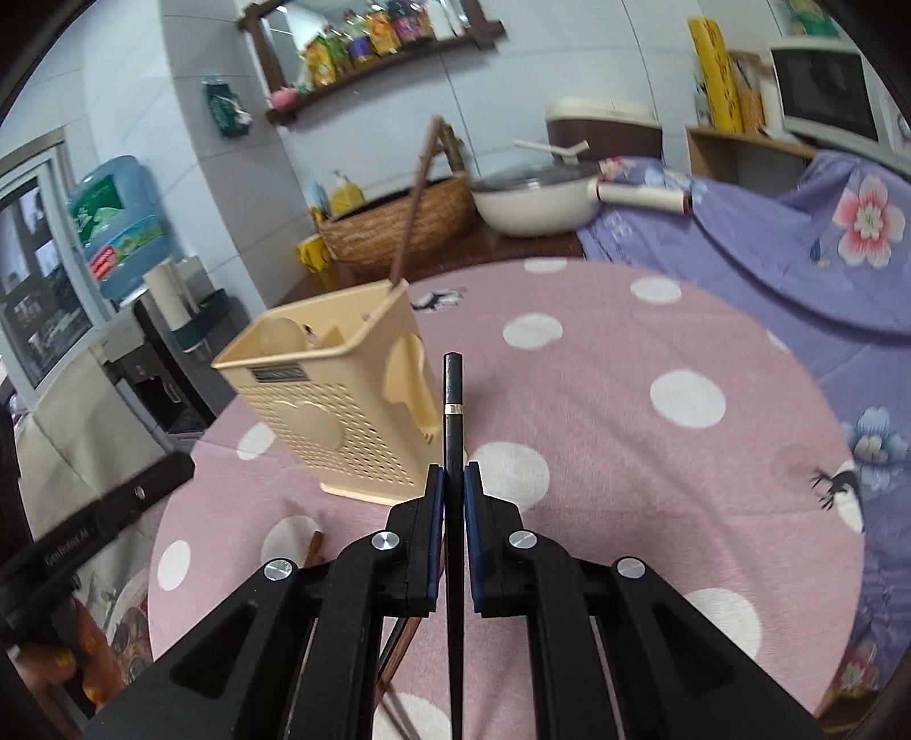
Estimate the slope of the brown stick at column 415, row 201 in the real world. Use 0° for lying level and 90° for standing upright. 56 degrees
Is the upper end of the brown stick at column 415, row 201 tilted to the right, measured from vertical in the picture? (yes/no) yes
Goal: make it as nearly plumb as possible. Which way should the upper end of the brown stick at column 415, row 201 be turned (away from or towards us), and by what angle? turn it 11 degrees towards us
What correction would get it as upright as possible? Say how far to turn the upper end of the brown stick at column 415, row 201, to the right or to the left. turn it 33 degrees left
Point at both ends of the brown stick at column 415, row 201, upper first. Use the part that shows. column 440, row 116 and column 394, row 288
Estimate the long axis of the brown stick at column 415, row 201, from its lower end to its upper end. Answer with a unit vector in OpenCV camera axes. (0.25, -0.89, -0.38)
